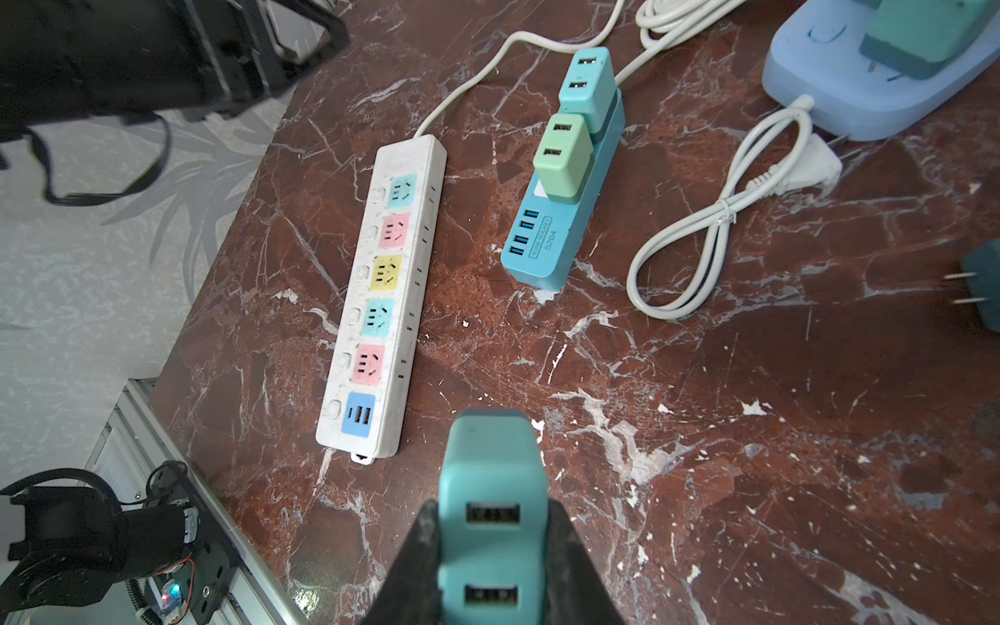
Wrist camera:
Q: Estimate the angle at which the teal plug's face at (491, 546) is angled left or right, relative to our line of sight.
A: right by 1 degree
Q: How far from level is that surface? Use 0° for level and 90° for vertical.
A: 30 degrees
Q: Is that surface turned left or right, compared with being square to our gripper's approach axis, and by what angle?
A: 0 degrees
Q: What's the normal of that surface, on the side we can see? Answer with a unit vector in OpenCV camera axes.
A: (0.05, -0.03, -1.00)
